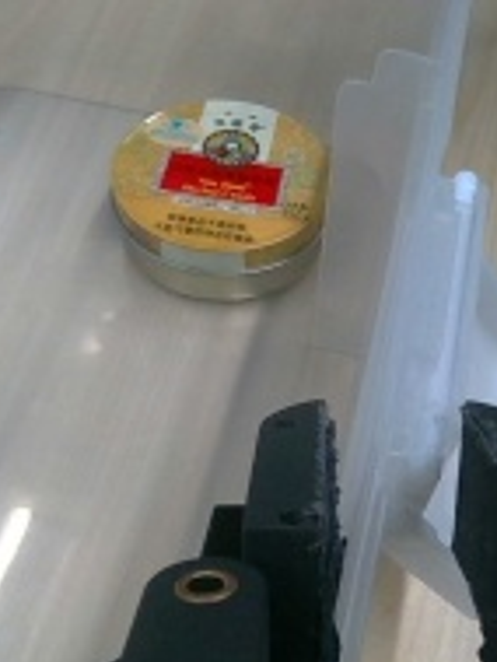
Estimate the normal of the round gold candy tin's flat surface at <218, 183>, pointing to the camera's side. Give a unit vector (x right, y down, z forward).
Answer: (0.01, -0.59, -0.81)
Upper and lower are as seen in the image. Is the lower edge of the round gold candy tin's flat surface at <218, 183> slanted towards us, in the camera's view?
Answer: Yes.
